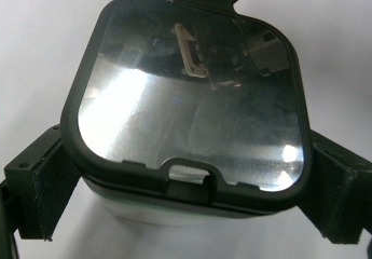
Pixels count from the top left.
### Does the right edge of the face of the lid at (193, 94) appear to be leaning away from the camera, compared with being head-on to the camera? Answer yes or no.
Yes

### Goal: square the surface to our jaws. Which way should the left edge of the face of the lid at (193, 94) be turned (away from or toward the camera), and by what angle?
Turn it 7 deg away from the camera

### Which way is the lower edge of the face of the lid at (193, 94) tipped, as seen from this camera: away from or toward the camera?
Toward

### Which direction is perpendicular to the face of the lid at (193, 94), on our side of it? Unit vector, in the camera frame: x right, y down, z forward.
[0.26, -0.40, -0.88]

